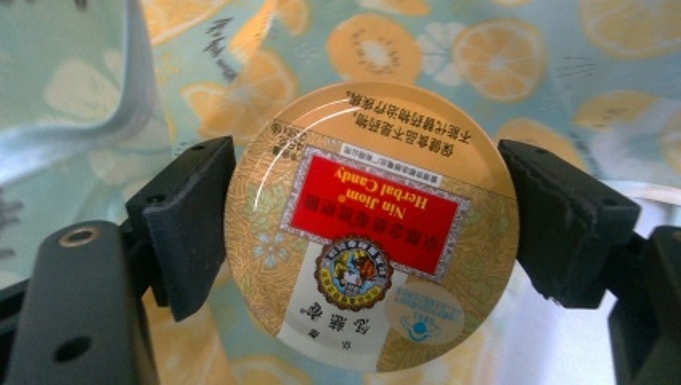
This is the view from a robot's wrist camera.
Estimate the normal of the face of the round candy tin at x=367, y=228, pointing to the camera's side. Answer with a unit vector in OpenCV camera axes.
(-0.02, 0.01, -1.00)
